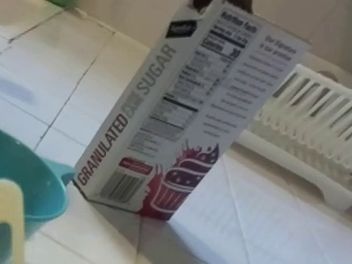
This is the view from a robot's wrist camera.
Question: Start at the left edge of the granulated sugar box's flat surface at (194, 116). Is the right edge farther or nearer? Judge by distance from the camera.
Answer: farther

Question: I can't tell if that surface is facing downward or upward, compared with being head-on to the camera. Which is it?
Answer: down

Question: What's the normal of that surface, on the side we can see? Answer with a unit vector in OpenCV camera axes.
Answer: x=0.51, y=0.48, z=-0.71

